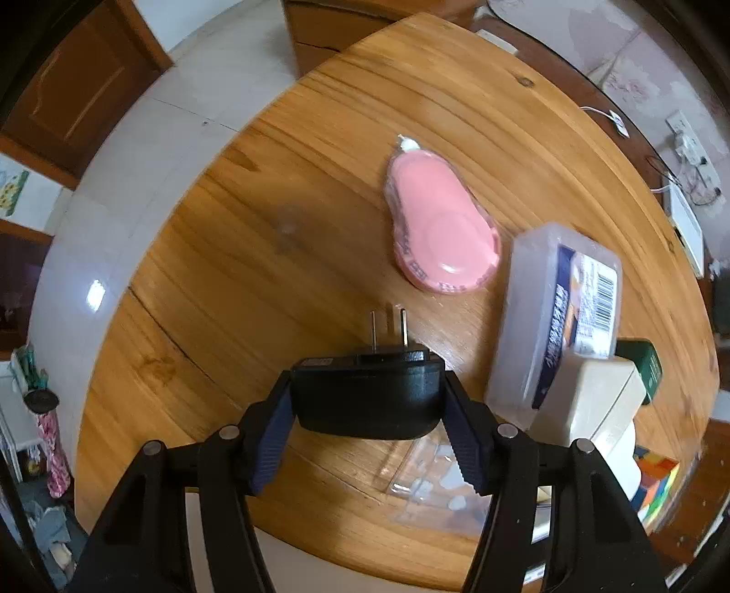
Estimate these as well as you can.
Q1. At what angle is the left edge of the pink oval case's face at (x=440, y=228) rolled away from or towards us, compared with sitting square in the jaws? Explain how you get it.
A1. Normal (right, down, forward): [0.03, -0.06, -1.00]
Line between the fingertips: [1.00, 0.01, 0.01]
Result: Towards by 1 degree.

